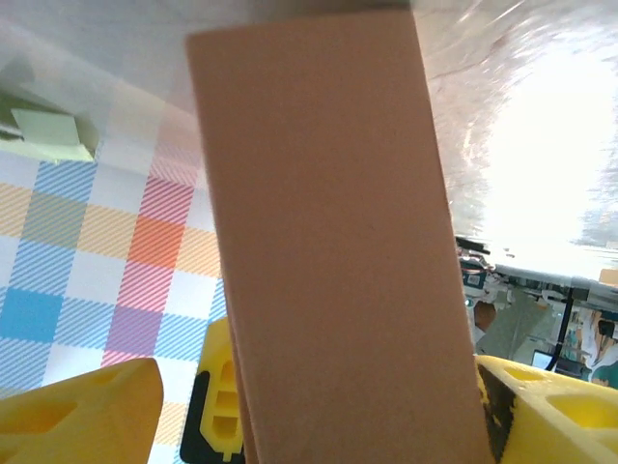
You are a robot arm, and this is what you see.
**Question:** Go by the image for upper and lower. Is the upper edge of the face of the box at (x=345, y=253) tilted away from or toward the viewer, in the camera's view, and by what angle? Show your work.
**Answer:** Normal (right, down, forward): x=0.02, y=0.01, z=-1.00
Result: 4 deg toward the viewer

